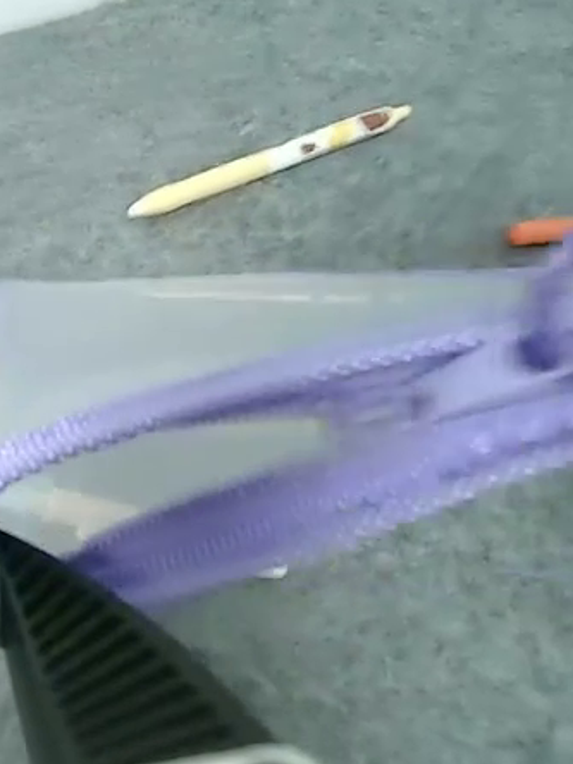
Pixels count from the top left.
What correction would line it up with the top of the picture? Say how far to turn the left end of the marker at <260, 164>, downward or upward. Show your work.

Ends: left <128, 214>; right <410, 108>
Result: Turn it up by 21°.

